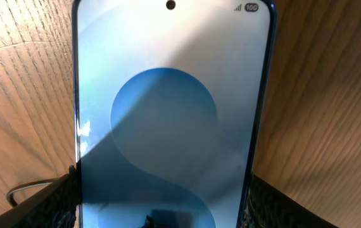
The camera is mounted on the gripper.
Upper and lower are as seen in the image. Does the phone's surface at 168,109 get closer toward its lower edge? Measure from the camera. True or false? False
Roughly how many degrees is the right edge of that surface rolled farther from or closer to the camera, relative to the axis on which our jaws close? Closer by 4°
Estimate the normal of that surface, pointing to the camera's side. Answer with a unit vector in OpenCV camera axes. (0.02, 0.31, -0.95)
